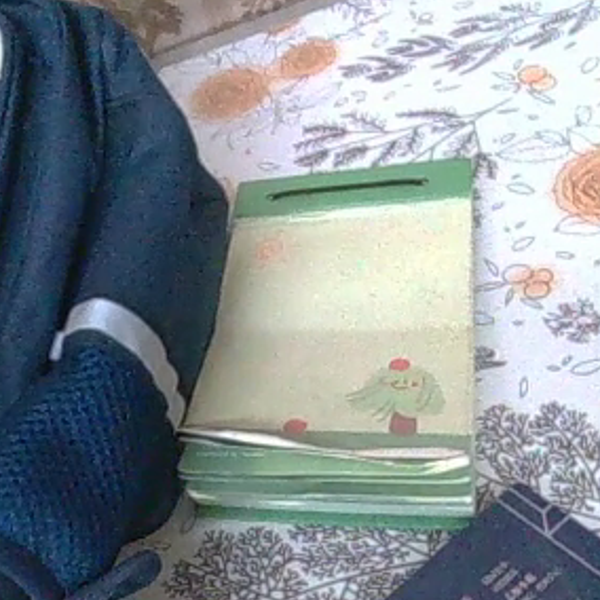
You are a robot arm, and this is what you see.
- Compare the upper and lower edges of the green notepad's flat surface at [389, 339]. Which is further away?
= Upper.
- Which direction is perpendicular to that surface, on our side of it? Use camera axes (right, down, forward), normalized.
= [-0.19, -0.68, -0.71]
